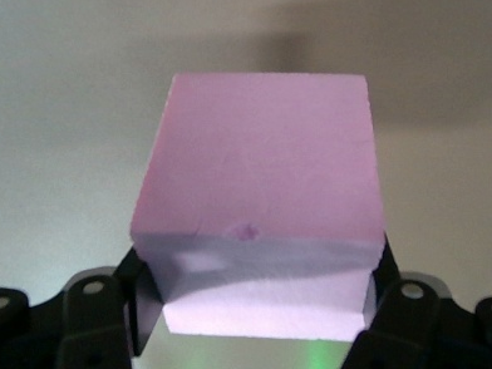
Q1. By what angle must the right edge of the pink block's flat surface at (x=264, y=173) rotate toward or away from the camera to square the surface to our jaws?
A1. turn it toward the camera by 1 degree

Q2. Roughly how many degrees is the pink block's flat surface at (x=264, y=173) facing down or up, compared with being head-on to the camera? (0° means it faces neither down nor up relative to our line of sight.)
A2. up by 34 degrees

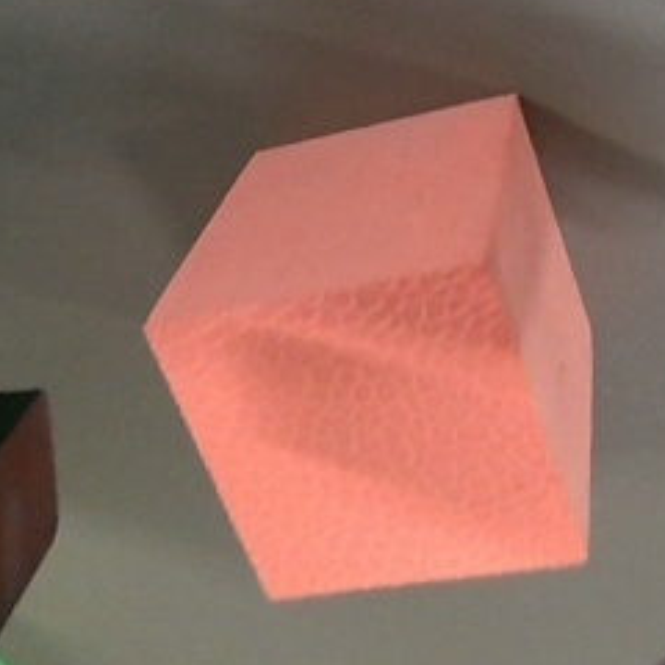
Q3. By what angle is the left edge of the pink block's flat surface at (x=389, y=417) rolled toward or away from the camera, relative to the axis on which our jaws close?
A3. away by 9 degrees

